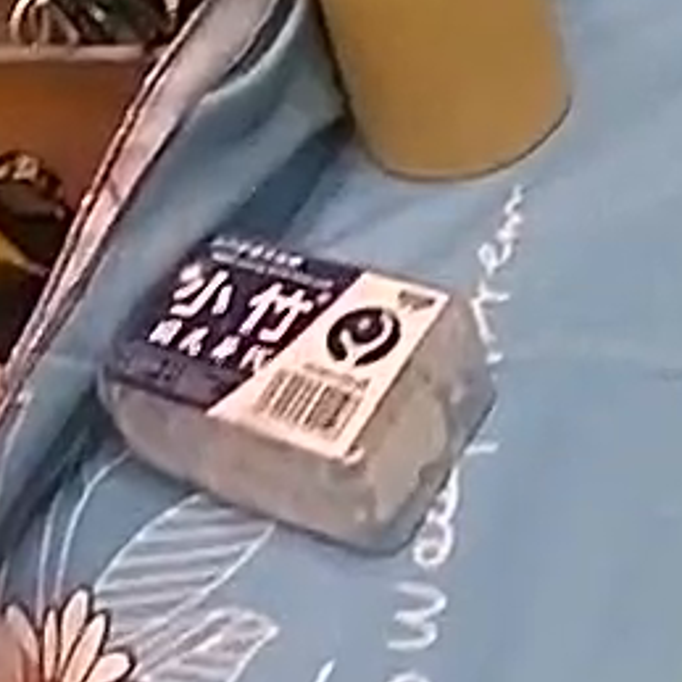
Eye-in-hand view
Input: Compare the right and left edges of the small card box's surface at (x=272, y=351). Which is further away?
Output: Left
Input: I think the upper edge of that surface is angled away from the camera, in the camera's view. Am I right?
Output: Yes
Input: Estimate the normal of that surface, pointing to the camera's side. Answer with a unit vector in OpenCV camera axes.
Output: x=-0.31, y=-0.68, z=-0.67
